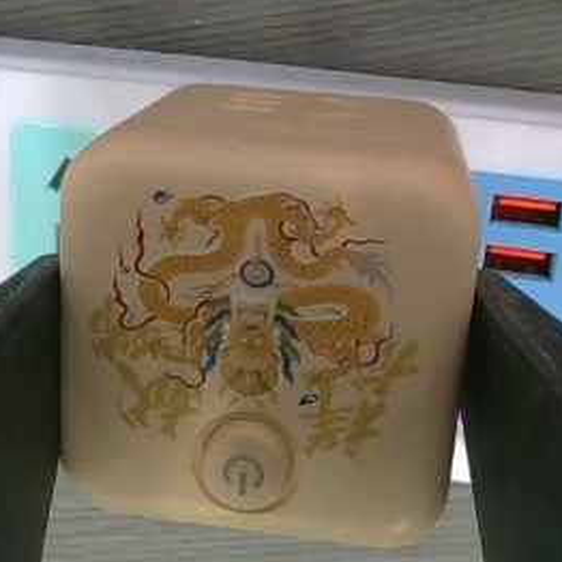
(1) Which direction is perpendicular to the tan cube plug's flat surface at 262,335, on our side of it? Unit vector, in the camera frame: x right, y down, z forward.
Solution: x=-0.11, y=0.28, z=-0.95
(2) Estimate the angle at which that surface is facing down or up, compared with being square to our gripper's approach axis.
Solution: 40° up
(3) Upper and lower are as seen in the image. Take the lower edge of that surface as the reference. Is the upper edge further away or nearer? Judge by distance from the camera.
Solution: nearer
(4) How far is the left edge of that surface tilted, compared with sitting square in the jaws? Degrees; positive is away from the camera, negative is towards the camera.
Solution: 6
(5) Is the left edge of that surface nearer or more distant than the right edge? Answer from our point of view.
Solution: more distant
